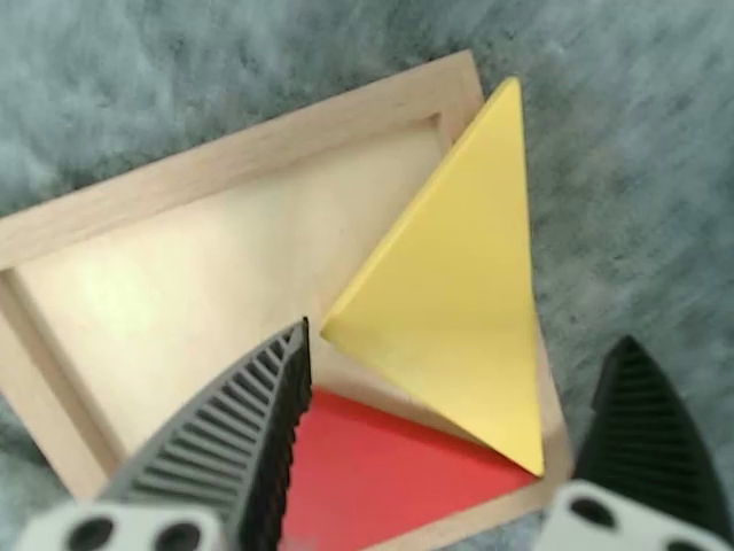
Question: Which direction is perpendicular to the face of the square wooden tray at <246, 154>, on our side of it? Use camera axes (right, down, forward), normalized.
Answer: (0.07, 0.40, -0.91)

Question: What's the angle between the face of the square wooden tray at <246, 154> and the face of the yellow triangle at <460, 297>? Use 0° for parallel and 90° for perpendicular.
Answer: 1 degree.

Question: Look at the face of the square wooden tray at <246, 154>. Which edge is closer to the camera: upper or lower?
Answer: Upper.

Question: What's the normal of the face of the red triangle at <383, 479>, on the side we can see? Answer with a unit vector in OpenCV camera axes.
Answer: (0.07, 0.36, -0.93)

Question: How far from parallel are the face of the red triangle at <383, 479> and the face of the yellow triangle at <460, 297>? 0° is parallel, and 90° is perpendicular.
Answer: 2 degrees.

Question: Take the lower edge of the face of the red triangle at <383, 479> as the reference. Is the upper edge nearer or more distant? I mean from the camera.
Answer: Nearer.

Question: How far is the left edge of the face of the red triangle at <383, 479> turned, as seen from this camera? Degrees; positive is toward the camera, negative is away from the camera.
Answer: 7

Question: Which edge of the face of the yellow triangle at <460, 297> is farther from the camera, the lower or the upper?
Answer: Lower.

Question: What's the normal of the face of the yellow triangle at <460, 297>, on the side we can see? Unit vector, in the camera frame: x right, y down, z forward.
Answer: (0.05, 0.40, -0.92)

